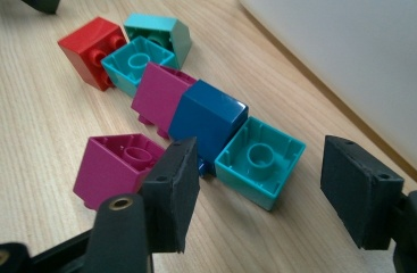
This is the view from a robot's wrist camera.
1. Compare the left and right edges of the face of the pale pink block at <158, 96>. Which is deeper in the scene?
left
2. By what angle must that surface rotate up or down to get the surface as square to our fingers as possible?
turn it 12° down
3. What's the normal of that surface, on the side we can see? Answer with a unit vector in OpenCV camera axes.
x=-0.49, y=0.09, z=-0.87
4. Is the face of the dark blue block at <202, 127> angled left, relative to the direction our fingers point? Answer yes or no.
yes
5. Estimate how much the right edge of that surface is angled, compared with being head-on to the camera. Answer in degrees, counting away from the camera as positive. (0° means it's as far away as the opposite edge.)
-32
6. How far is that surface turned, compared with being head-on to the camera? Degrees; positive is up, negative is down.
-9
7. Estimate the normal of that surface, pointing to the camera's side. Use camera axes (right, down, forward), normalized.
x=-0.51, y=0.16, z=-0.85
